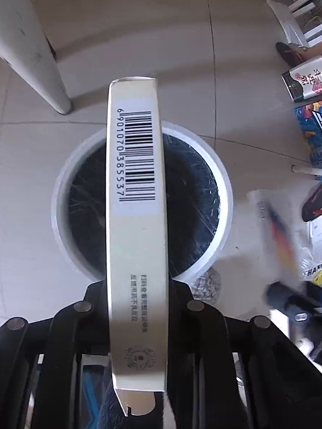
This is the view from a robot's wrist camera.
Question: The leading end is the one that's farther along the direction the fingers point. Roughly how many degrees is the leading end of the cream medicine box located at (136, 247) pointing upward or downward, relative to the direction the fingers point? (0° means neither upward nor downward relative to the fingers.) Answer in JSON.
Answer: {"direction": "up", "degrees": 68}

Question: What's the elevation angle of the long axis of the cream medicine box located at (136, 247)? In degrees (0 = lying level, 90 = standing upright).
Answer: 15°.

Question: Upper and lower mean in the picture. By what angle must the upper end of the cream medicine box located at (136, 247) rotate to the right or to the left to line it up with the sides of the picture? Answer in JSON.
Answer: {"turn": "right", "degrees": 1}

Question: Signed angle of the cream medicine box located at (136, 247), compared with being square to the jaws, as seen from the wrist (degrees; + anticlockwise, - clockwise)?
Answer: 2

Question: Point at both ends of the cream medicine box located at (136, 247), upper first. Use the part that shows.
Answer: (133, 77) and (139, 415)

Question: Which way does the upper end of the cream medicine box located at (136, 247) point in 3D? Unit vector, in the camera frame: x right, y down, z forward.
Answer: x=-0.03, y=-0.99, z=0.10

